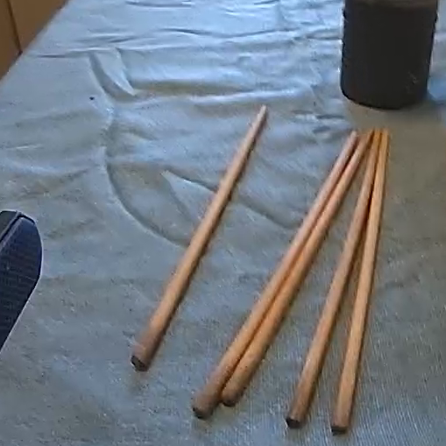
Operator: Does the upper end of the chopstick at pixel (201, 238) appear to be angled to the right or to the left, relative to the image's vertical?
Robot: To the right.
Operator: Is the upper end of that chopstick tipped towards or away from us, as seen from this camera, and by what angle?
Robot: 43 degrees away from us.
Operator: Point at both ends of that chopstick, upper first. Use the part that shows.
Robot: (266, 106) and (136, 368)
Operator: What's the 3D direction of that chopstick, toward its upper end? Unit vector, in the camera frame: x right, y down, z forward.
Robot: (0.31, -0.67, 0.67)
